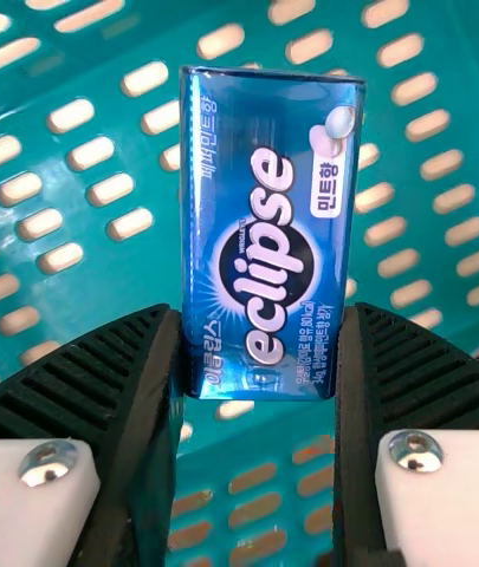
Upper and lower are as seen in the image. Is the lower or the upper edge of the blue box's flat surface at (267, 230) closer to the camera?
Upper.
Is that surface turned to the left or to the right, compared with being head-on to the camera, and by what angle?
0 degrees.
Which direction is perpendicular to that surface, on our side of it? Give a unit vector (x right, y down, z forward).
x=-0.05, y=0.32, z=-0.95
